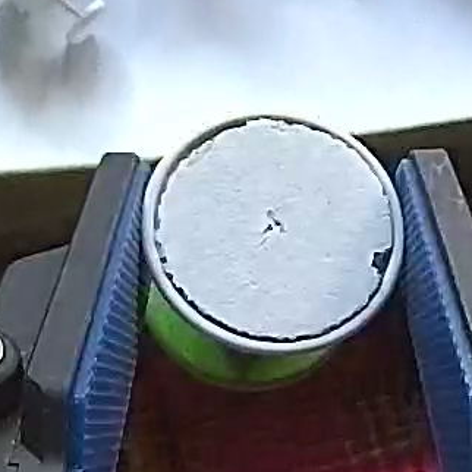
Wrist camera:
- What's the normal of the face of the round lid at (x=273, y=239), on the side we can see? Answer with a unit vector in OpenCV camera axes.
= [0.13, -0.46, -0.88]
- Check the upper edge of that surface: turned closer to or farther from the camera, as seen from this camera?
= farther
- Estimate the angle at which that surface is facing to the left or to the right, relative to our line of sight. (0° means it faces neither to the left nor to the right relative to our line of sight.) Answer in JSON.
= {"direction": "right", "degrees": 11}
